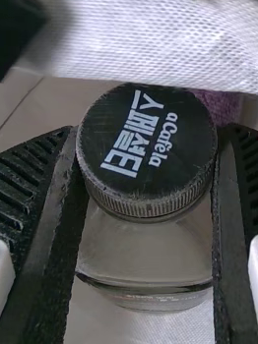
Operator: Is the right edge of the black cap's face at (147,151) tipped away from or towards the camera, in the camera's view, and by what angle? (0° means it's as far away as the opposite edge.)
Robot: 2° towards the camera
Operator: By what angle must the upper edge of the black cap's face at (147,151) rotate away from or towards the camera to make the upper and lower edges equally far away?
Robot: turn it 24° towards the camera
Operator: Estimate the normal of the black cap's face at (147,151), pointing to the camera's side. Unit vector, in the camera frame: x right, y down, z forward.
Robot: [-0.08, -0.36, -0.93]
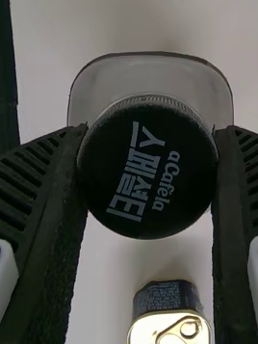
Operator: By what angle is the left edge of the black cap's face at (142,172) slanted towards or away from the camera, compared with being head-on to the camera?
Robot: 6° away from the camera
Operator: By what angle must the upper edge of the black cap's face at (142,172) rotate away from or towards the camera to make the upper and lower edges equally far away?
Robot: turn it 21° away from the camera
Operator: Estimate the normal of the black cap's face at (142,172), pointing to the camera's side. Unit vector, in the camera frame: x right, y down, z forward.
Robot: [-0.13, 0.35, -0.93]
